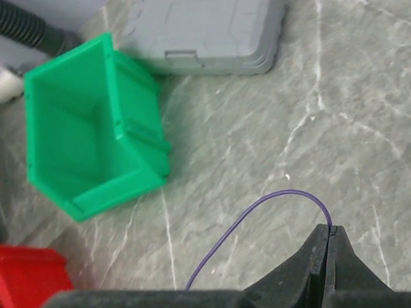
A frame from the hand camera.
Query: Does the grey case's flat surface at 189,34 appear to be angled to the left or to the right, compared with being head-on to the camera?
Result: left
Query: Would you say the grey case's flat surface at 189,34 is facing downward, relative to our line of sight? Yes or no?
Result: no
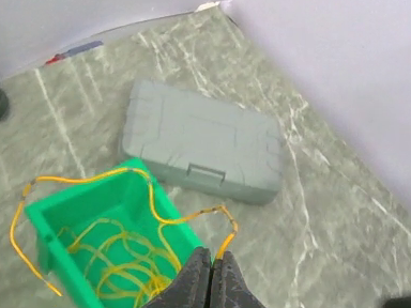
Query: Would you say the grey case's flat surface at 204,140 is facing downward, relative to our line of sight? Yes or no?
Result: no
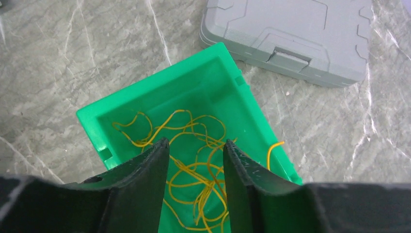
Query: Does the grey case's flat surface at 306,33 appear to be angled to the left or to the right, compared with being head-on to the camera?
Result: right
